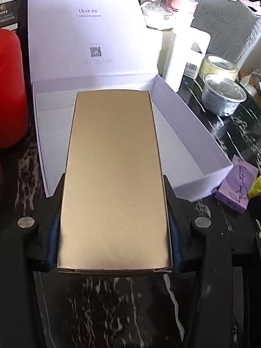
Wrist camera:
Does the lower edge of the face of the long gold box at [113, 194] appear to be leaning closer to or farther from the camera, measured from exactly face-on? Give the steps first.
Normal (right, down, forward): x=0.08, y=-0.46, z=-0.88
Result: Closer to the camera

